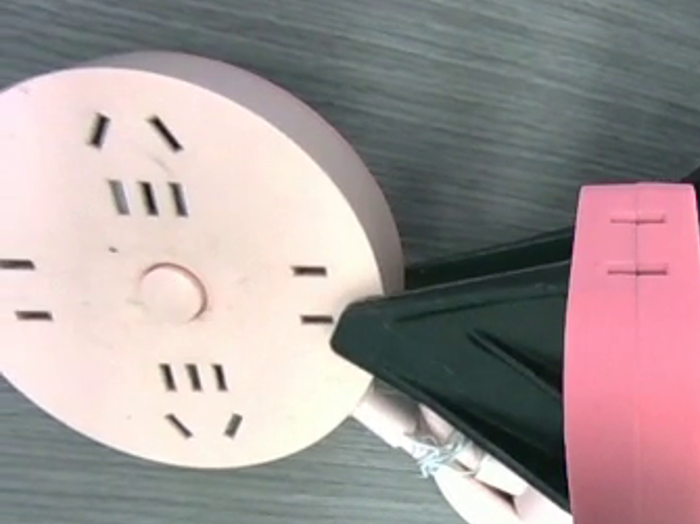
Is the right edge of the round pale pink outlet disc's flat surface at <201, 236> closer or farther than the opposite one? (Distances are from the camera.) closer
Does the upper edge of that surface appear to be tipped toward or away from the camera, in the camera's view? toward the camera
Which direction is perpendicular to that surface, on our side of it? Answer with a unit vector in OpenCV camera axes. (-0.20, 0.30, -0.93)
